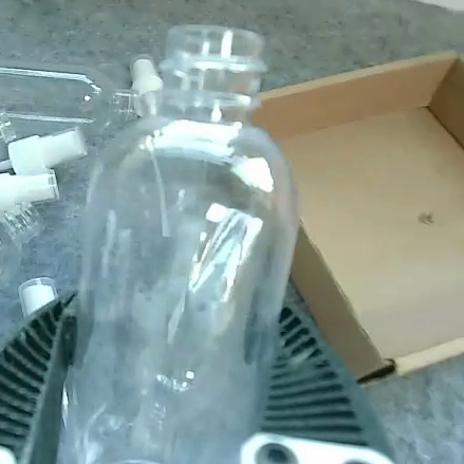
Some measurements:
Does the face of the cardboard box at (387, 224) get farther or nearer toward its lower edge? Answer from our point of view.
Nearer
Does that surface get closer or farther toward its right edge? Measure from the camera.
Farther
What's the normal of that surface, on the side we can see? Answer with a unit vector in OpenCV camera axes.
(0.20, -0.50, -0.84)
